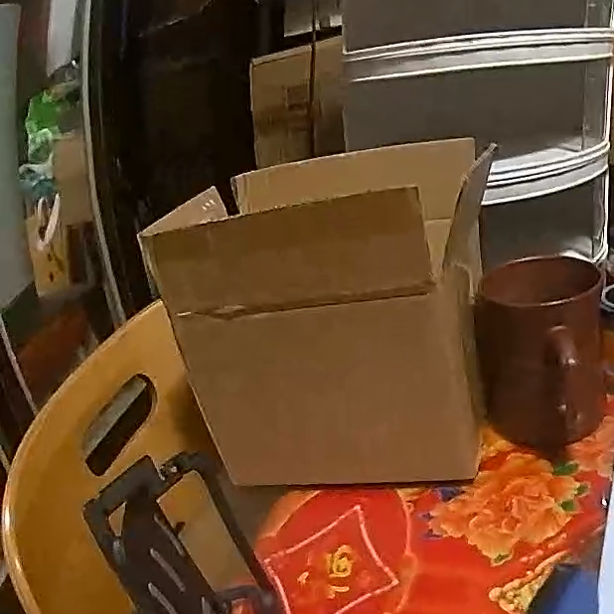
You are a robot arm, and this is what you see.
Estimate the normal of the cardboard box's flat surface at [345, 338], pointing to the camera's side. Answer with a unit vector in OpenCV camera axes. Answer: [-0.38, 0.47, -0.80]
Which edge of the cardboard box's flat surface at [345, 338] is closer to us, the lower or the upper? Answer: Upper
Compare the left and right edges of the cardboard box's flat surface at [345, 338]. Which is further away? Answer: Left
